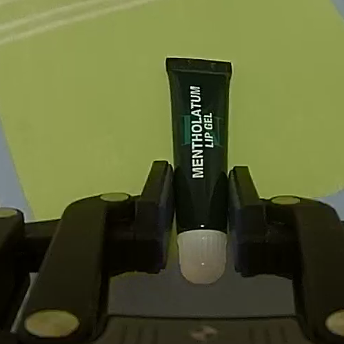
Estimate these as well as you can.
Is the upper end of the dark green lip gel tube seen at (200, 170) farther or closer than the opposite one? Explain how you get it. Ends: upper (198, 56); lower (202, 284)
Axis, lower to upper (right, down, forward): x=0.00, y=-0.98, z=0.20
Result: Farther.
